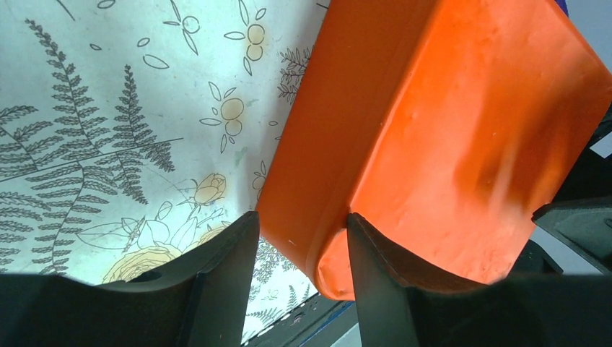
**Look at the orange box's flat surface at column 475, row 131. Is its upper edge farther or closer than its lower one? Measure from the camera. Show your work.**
Normal (right, down, forward): x=0.45, y=0.36, z=-0.82
Result: Closer.

